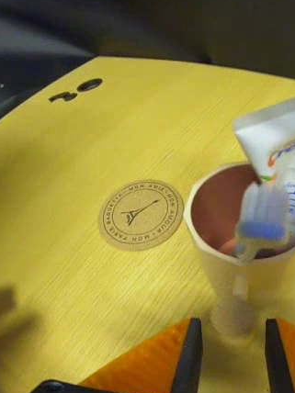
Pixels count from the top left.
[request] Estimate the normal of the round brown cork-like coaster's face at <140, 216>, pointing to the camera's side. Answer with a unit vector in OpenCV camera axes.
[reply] (-0.30, -0.61, -0.74)
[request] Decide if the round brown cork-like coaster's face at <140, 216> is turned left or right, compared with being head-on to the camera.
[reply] left
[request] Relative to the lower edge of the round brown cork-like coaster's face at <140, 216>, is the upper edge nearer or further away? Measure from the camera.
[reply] further away
